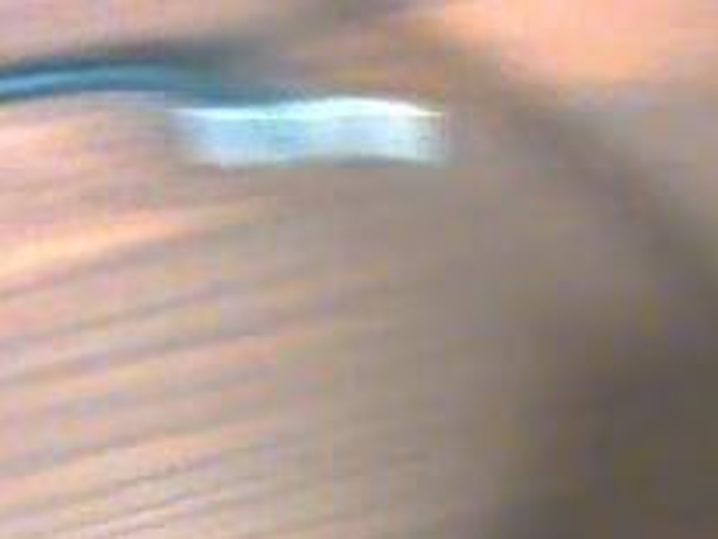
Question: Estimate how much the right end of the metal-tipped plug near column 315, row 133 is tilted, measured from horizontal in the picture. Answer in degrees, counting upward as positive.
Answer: 1

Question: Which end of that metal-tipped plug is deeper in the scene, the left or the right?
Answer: The left end.

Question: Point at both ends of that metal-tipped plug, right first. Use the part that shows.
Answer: column 444, row 130 and column 180, row 136

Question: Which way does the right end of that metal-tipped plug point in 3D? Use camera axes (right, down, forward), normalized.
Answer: x=0.91, y=-0.03, z=-0.41

